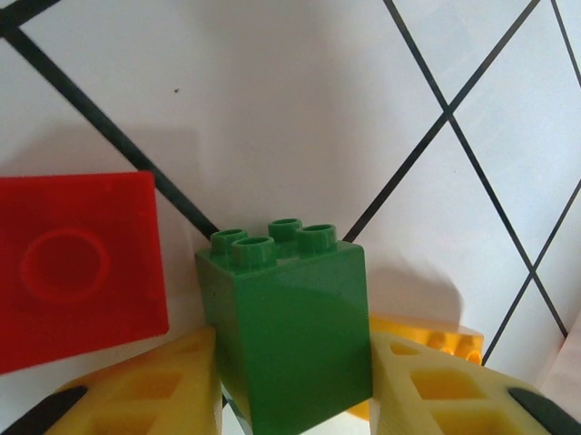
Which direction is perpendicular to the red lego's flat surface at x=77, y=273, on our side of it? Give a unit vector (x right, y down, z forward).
x=0.49, y=0.06, z=-0.87
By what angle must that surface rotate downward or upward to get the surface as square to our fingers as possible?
turn it 22 degrees down
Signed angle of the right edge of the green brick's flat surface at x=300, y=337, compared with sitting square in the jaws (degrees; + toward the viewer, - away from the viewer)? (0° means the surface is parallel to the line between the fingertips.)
-24
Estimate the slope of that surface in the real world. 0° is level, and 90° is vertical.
5 degrees
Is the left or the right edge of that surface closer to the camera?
left
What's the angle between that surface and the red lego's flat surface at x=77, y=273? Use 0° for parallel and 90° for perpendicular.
5 degrees
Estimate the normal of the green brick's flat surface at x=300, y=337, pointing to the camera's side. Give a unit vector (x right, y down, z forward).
x=0.41, y=0.03, z=-0.91
